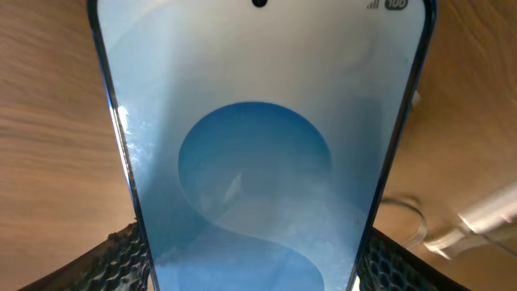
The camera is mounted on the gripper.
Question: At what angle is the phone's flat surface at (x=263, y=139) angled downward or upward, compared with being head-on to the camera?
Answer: 24° downward.

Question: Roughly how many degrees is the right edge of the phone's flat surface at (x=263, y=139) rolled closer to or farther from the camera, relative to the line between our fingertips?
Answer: 2° closer to the camera.

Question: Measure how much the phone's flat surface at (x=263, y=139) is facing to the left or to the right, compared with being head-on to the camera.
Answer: 1° to the left.

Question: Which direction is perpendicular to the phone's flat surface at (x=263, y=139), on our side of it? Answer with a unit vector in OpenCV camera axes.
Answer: x=-0.03, y=0.43, z=-0.90

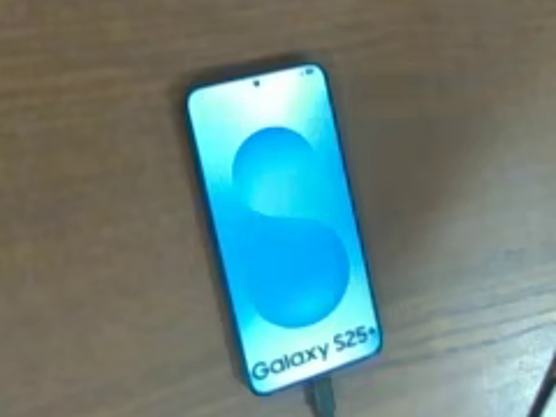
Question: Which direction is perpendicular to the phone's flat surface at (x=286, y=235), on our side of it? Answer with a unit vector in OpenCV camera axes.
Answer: x=0.28, y=0.10, z=-0.95

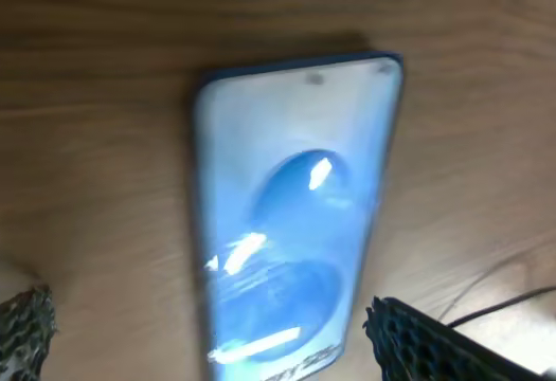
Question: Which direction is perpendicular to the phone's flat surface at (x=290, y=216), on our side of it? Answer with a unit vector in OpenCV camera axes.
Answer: x=0.54, y=0.41, z=-0.73

